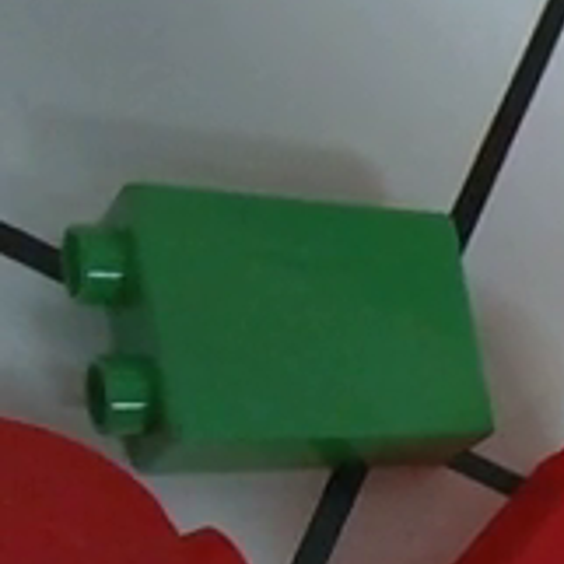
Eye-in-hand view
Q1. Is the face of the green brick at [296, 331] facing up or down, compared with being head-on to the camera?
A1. up

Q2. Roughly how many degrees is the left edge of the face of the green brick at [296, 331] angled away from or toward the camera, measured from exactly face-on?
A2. toward by 19 deg

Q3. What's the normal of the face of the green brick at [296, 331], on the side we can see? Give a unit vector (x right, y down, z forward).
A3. (0.30, -0.36, -0.88)

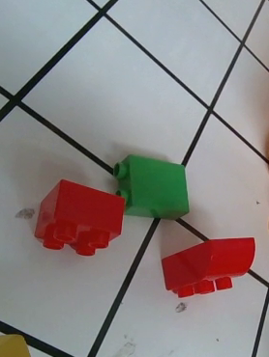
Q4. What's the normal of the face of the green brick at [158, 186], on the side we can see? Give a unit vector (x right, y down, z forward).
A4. (0.45, -0.37, -0.81)

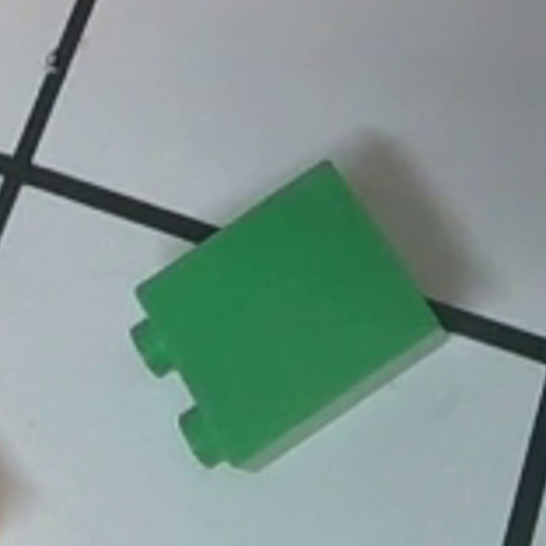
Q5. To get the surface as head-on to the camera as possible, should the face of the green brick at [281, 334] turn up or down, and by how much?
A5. turn it down by 7 deg

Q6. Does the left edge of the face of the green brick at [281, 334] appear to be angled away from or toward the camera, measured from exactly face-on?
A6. away

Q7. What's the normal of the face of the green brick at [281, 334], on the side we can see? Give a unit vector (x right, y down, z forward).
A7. (-0.20, -0.16, -0.97)

